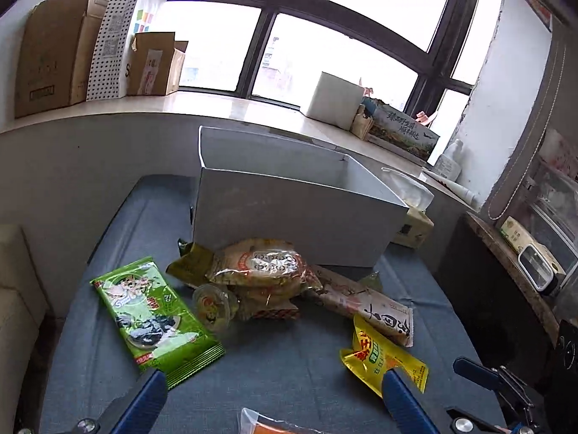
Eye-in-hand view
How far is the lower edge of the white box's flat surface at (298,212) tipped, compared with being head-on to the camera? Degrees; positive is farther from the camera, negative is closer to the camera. 33
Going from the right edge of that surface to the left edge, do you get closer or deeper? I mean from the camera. closer
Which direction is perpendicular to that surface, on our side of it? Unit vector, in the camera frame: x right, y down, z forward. x=0.30, y=0.53, z=-0.79
